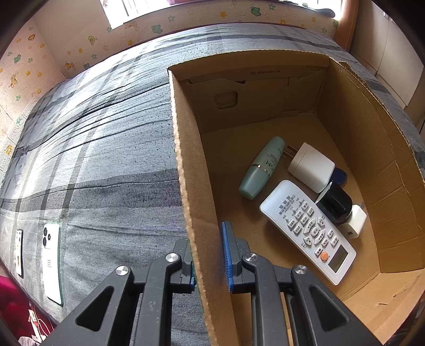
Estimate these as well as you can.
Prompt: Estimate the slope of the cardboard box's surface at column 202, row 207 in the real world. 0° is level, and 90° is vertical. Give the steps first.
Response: Normal (right, down, forward): [0.92, -0.34, -0.22]
Up: [-0.14, -0.47, -0.87]
Result: 77 degrees

